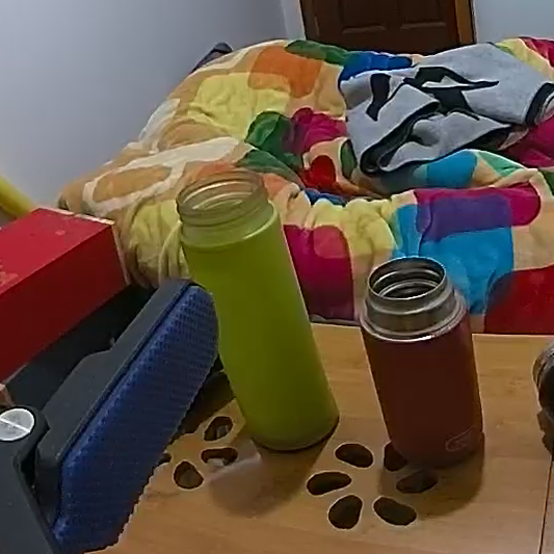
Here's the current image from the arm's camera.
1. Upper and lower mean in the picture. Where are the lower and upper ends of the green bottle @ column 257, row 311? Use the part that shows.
column 306, row 446 and column 217, row 173
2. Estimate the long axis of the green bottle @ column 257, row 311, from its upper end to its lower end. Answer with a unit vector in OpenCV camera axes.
(0.23, 0.85, 0.48)
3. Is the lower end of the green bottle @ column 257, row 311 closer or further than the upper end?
Further
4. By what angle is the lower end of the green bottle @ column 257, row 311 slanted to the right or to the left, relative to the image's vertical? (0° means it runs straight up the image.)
Right by 18°
